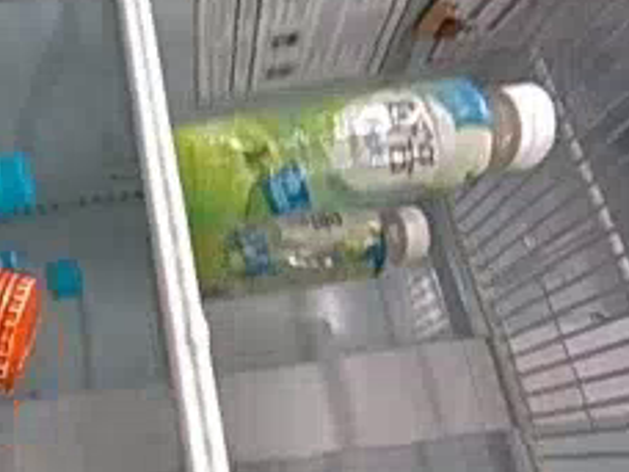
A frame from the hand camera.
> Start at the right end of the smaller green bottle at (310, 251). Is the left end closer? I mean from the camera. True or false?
True
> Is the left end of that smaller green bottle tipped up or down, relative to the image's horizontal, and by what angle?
9 degrees down
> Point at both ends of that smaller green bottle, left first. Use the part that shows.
(202, 268) and (429, 232)
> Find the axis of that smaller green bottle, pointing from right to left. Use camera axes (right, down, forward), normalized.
(-0.94, 0.14, -0.29)
